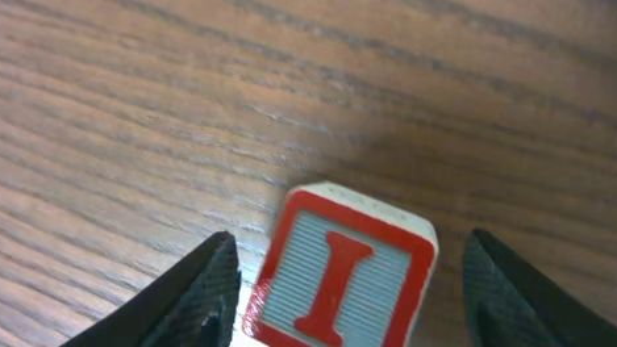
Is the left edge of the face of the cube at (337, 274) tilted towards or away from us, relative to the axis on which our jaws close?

Away.

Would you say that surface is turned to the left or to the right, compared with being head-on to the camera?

Left.

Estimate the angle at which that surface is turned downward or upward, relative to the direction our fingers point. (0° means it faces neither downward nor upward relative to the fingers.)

Up by 32°.

